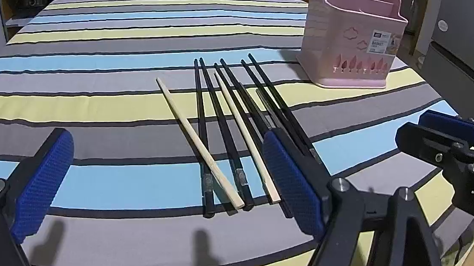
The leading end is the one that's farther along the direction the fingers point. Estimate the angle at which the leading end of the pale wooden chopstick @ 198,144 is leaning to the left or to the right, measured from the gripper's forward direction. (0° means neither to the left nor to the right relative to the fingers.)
19 degrees left
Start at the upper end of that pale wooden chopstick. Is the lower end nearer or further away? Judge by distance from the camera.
Nearer
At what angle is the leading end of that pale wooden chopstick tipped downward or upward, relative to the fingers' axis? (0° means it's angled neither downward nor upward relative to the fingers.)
9 degrees up
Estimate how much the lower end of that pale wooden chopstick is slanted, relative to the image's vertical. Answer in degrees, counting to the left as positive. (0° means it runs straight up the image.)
-34
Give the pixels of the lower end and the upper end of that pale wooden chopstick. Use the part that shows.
241,208 and 155,78
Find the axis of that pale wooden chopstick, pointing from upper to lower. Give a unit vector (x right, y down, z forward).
x=0.53, y=0.61, z=-0.60
